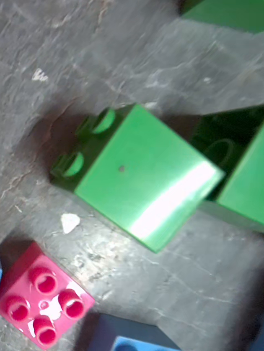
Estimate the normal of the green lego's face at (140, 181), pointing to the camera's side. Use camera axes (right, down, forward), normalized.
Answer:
(0.45, 0.10, -0.89)
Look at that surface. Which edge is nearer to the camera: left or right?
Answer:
left
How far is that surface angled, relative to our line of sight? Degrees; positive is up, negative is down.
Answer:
-8
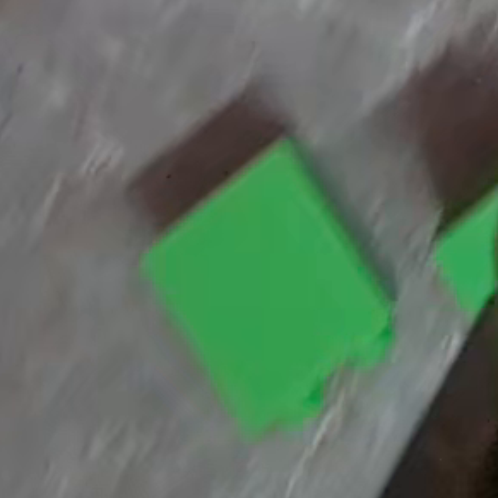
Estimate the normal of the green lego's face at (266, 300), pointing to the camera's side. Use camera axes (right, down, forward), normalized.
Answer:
(-0.22, 0.21, -0.95)
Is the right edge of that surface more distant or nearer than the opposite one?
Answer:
nearer
